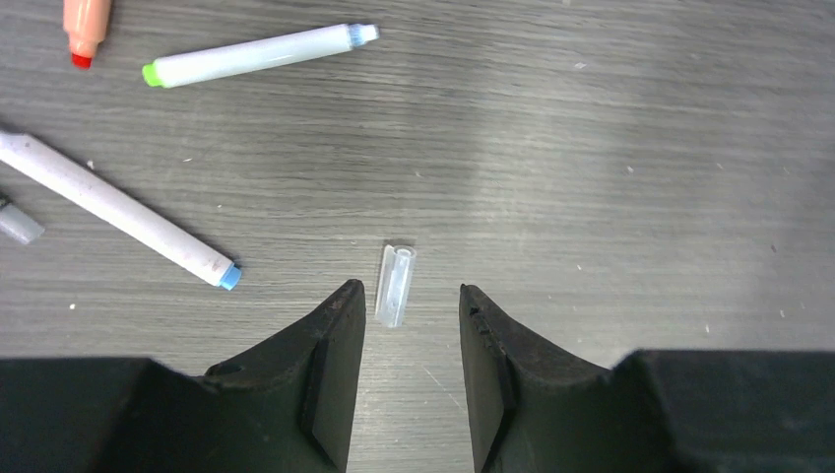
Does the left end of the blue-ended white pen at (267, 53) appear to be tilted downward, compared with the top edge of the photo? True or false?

true

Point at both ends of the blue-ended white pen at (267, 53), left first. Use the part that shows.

(144, 78) and (378, 31)

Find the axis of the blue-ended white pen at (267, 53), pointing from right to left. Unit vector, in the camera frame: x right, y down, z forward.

[-0.98, 0.20, -0.03]

